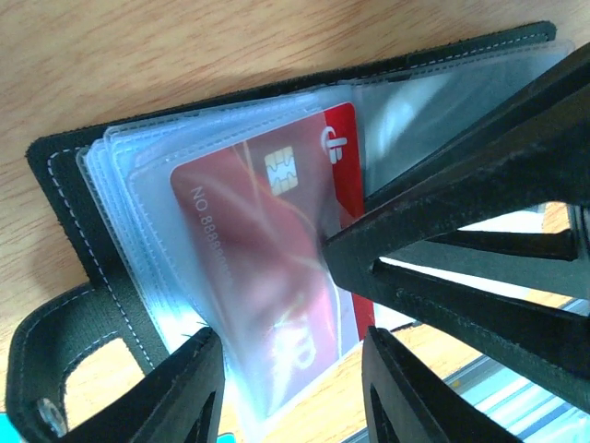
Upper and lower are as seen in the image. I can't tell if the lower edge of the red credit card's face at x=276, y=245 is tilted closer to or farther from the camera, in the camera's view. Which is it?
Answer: farther from the camera
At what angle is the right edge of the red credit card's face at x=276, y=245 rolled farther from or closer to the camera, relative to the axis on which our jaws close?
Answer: farther from the camera by 28 degrees
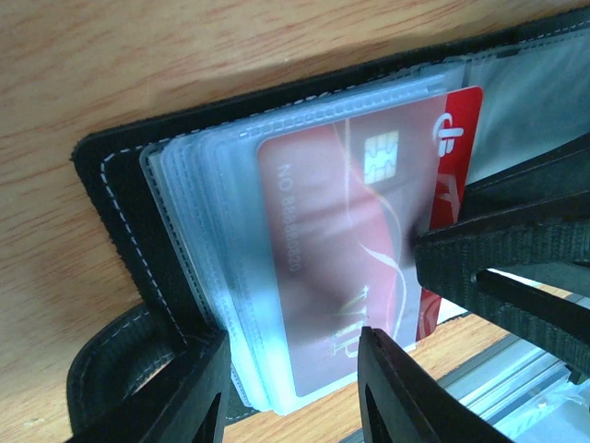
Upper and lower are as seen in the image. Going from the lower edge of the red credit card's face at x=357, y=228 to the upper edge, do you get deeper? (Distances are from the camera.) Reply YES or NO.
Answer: NO
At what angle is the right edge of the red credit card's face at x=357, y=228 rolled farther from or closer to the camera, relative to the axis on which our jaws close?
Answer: farther from the camera by 24 degrees
